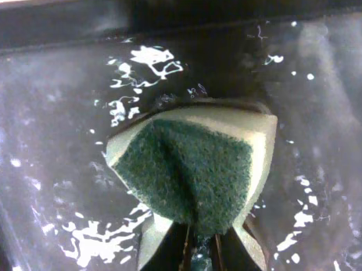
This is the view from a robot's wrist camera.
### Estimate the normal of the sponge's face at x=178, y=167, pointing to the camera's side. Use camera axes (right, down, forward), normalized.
x=-0.33, y=0.12, z=-0.94

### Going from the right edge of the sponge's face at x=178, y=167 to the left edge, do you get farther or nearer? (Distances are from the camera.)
Farther

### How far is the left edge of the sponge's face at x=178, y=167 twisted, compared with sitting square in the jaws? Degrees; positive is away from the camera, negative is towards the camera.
15

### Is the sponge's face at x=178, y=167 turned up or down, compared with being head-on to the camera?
Down

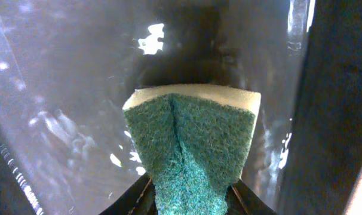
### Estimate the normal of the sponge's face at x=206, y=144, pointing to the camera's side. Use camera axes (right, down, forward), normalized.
x=-0.39, y=0.34, z=-0.85

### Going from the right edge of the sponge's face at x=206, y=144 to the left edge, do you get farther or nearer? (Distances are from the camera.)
Farther

